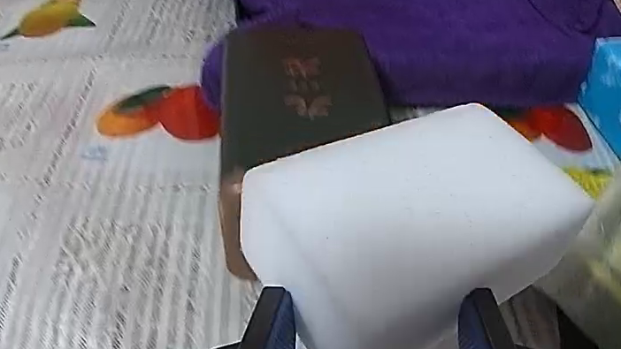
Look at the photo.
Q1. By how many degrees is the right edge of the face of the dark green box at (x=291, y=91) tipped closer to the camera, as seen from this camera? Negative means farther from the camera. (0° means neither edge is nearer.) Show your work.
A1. Normal (right, down, forward): x=0.04, y=-0.70, z=-0.71
Result: -2

